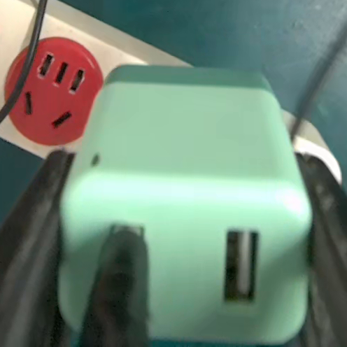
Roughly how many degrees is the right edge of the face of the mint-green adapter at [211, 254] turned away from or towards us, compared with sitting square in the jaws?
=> Away by 2°
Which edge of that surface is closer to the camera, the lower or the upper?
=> Upper
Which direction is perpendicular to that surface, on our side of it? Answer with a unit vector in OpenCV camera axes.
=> (0.00, 0.52, -0.86)
